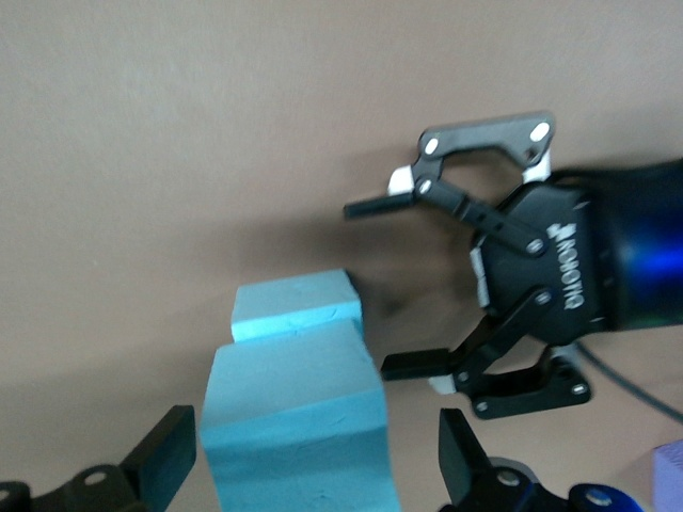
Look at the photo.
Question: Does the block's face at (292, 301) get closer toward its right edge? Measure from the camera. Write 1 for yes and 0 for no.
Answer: 1

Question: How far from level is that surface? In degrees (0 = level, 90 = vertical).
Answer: 89 degrees

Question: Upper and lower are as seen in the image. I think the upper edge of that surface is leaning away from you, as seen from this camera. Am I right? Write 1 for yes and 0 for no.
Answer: 1

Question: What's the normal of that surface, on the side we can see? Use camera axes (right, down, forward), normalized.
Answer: (-0.11, -0.96, -0.26)

